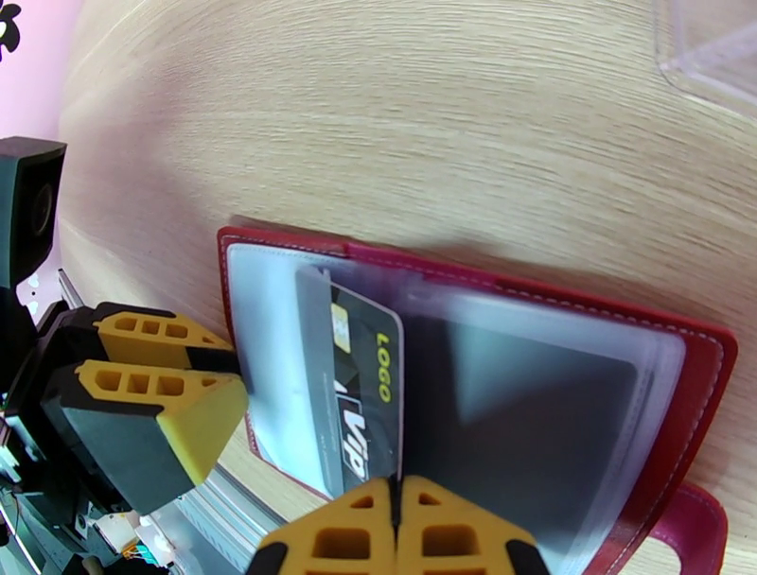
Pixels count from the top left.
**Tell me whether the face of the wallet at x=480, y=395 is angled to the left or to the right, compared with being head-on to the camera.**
to the left

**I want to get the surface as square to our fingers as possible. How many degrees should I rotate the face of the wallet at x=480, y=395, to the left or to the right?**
turn it to the right by 33°

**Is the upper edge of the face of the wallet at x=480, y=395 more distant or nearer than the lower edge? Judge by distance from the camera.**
nearer

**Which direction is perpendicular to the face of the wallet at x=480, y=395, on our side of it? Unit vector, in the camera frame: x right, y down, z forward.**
[-0.57, 0.22, -0.79]

